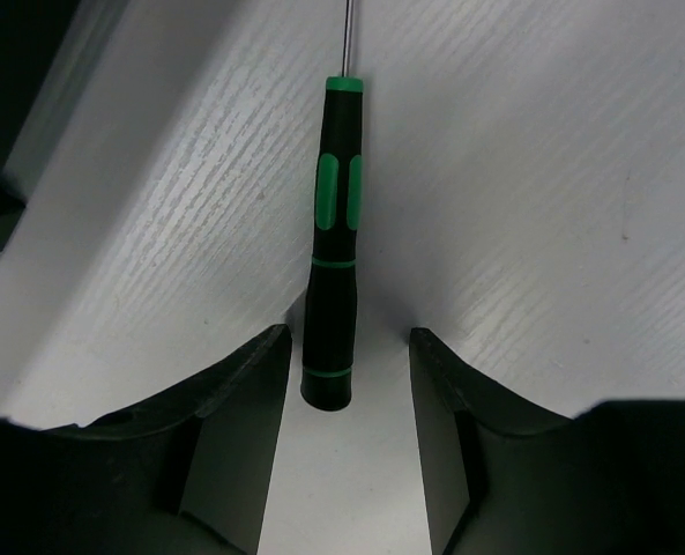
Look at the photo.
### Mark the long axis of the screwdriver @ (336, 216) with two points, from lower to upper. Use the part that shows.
(324, 409) and (350, 0)

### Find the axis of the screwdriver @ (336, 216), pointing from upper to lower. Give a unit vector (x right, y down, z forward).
(-0.07, 0.95, 0.29)

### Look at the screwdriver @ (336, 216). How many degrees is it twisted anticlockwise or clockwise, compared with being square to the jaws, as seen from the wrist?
clockwise by 5 degrees

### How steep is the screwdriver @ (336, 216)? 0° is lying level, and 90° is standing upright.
5 degrees

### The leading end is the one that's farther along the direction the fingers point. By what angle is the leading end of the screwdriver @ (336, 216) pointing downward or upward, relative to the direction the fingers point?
upward by 57 degrees

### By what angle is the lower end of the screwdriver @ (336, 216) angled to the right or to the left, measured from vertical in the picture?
to the left by 4 degrees

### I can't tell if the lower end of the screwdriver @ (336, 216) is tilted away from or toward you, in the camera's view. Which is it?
away from me

